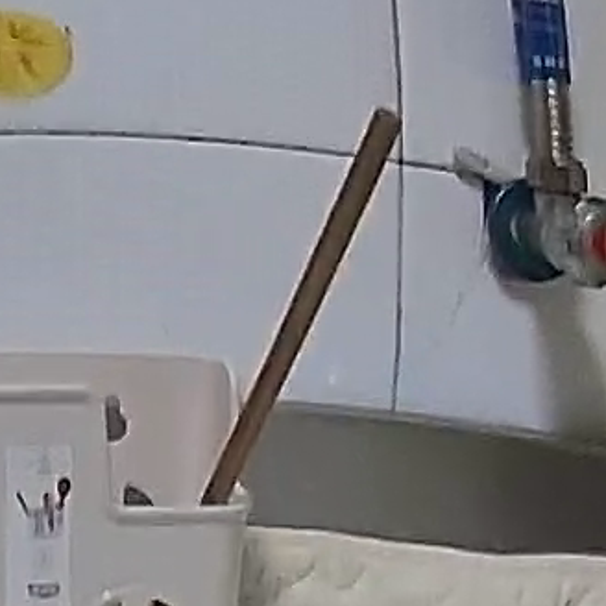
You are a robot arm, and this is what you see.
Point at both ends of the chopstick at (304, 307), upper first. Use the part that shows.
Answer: (391, 108) and (209, 506)
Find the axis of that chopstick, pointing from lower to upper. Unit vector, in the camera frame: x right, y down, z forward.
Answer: x=0.40, y=-0.82, z=-0.41
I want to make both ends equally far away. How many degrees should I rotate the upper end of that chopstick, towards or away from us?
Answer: turn it 26 degrees away from us
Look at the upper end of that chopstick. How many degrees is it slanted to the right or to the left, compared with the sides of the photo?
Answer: 25 degrees right
